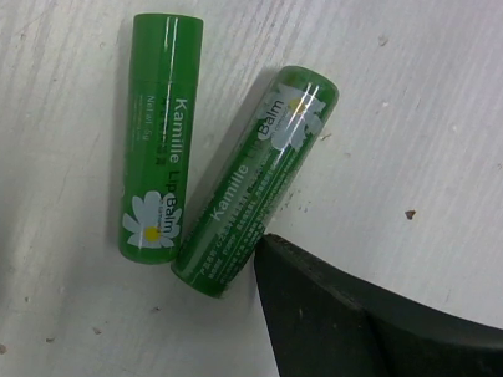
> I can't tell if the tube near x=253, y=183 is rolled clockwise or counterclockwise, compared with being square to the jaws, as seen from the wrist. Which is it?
clockwise
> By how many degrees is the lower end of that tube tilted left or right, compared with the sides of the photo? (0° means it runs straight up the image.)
28° left
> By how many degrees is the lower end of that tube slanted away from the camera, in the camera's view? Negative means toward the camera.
1
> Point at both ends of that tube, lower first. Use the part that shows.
x=196, y=289 and x=312, y=70
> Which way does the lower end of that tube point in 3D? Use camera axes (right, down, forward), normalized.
(-0.46, 0.89, 0.02)
